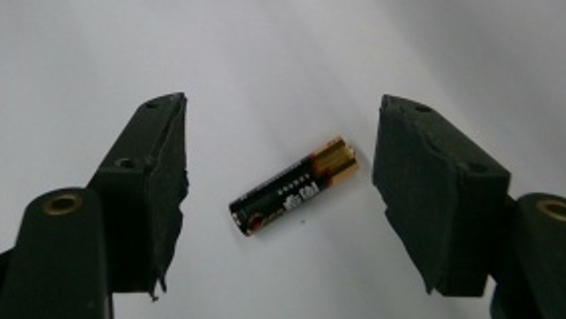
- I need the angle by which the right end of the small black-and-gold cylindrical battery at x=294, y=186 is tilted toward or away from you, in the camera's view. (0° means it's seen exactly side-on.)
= toward by 1 deg
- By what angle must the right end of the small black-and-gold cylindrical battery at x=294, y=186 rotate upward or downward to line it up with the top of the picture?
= turn it down by 31 deg
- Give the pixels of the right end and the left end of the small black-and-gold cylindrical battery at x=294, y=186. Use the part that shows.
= x=353, y=150 and x=234, y=222
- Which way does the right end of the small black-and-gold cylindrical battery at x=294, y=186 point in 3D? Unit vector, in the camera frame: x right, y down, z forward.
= [0.86, -0.52, 0.00]
